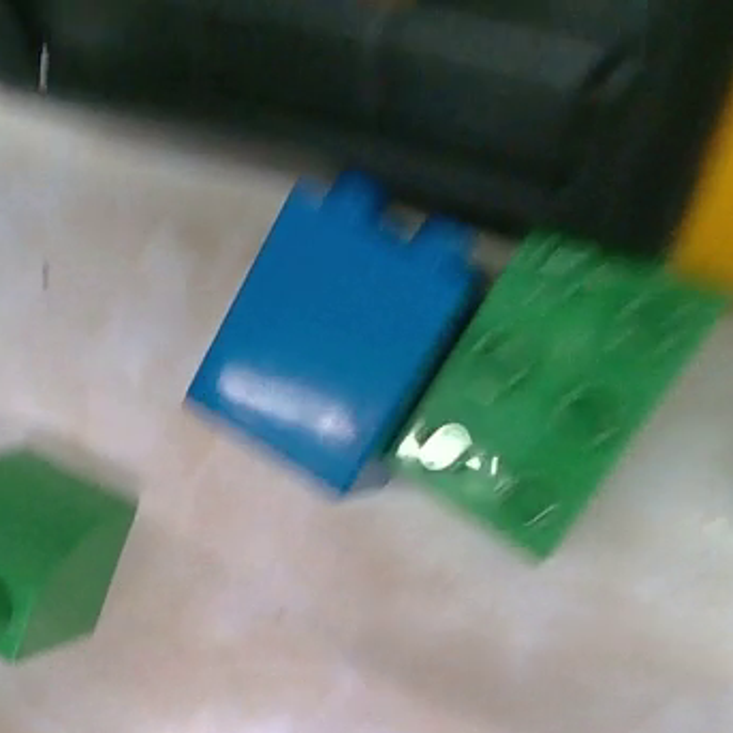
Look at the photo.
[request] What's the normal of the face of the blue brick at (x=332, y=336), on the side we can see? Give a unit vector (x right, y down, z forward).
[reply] [-0.24, -0.10, -0.97]
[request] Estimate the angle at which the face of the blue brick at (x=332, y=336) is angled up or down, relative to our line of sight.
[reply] 8° up
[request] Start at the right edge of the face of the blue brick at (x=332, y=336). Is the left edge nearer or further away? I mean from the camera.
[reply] Further away
